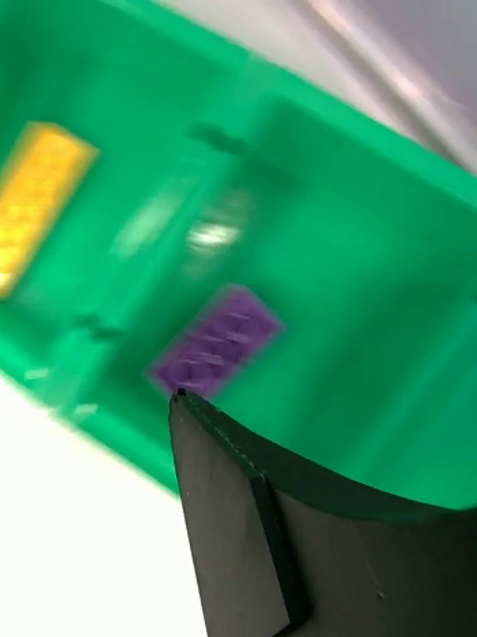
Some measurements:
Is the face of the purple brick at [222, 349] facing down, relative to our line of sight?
yes
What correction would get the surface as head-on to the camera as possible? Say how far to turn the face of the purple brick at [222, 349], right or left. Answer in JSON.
{"turn": "left", "degrees": 1}
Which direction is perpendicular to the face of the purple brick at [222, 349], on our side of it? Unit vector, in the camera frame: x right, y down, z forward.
x=0.04, y=0.14, z=-0.99
